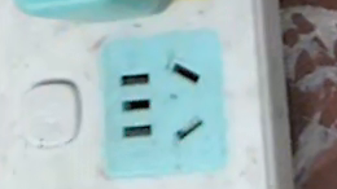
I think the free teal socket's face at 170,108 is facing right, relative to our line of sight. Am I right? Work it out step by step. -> Normal (right, down, forward): (-0.28, 0.06, -0.96)
Result: no
